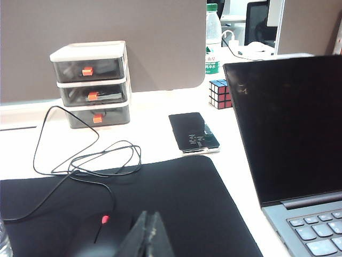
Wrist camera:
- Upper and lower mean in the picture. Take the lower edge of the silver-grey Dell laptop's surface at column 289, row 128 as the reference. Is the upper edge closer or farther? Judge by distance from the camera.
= farther
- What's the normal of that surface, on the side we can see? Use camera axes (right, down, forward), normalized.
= (0.01, -0.29, -0.96)
